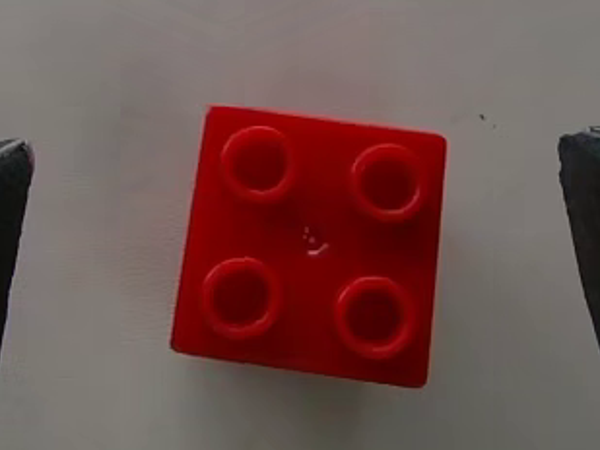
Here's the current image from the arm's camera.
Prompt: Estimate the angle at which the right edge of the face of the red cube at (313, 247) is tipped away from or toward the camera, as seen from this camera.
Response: away by 3°

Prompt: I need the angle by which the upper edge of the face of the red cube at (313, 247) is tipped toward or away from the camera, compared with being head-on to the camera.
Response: toward by 2°

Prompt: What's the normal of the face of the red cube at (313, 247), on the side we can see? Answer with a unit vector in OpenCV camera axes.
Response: x=0.04, y=0.01, z=-1.00

